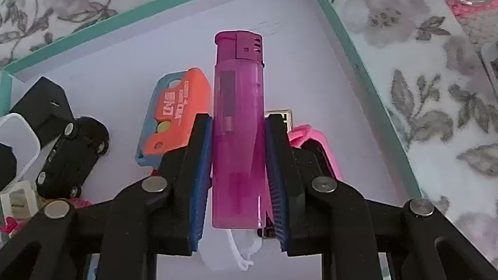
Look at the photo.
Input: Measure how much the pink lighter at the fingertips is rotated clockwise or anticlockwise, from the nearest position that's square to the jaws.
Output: Clockwise by 2 deg.
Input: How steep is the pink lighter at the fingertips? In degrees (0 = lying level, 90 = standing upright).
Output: 4 deg.
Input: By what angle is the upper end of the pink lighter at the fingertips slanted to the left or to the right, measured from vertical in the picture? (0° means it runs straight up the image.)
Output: Right by 2 deg.
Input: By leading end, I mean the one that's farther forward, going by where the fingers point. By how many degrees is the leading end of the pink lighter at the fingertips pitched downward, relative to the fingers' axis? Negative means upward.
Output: -49
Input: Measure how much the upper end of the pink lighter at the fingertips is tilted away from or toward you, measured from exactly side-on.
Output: Away by 11 deg.
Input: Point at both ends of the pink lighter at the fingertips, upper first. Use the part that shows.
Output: (242, 31) and (236, 228)
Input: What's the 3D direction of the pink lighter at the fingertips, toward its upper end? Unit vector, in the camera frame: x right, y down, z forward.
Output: [0.02, -0.99, 0.14]
